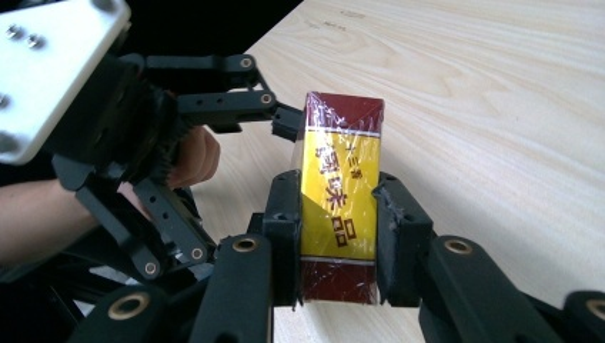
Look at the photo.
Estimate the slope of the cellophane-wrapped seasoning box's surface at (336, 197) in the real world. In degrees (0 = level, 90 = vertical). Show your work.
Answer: Normal (right, down, forward): (-0.02, -0.14, -0.99)
Up: (-0.49, -0.54, -0.68)
Result: 40 degrees
